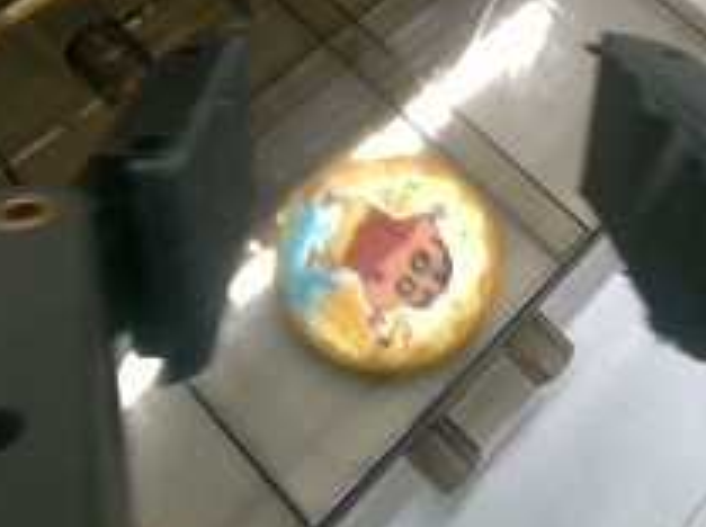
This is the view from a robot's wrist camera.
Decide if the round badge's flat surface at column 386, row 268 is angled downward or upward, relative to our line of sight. up
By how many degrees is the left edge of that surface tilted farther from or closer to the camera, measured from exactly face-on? 6 degrees closer
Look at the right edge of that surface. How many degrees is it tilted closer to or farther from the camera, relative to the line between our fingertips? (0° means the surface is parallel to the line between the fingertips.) 5 degrees farther
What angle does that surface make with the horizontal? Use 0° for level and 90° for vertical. 0 degrees
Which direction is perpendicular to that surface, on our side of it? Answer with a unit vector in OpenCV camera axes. x=0.06, y=-0.32, z=-0.95
